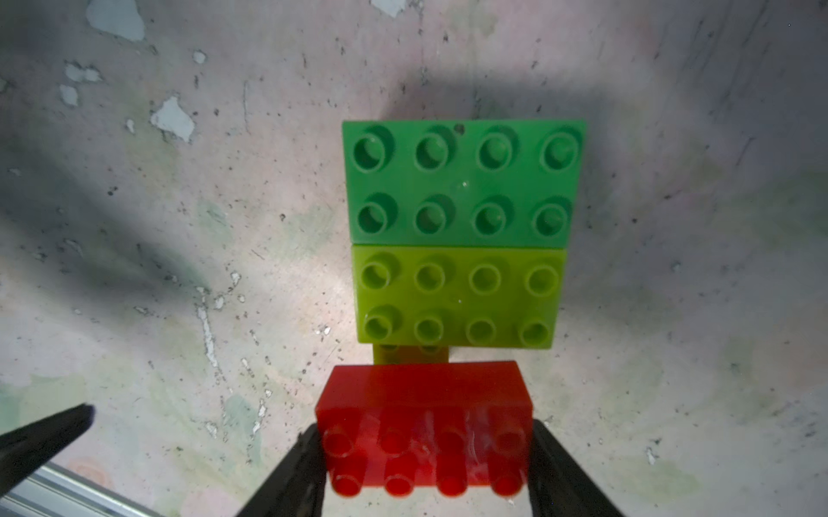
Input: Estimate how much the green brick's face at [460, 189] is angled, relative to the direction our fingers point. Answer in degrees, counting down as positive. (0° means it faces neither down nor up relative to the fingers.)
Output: -13
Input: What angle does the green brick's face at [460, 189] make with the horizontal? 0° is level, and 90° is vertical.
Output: 5 degrees.
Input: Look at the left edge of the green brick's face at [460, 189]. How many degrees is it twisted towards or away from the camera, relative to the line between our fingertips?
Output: 0 degrees.
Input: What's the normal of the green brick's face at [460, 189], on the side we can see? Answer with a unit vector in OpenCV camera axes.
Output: (-0.02, 0.22, -0.98)
